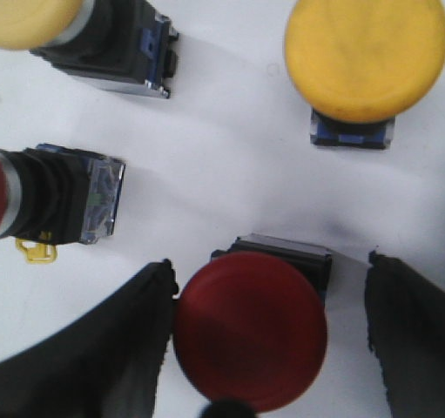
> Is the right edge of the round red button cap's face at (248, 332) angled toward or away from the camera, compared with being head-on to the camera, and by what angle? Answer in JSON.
{"direction": "toward", "degrees": 11}
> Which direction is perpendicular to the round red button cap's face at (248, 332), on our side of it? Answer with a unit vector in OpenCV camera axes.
(-0.24, 0.00, -0.97)
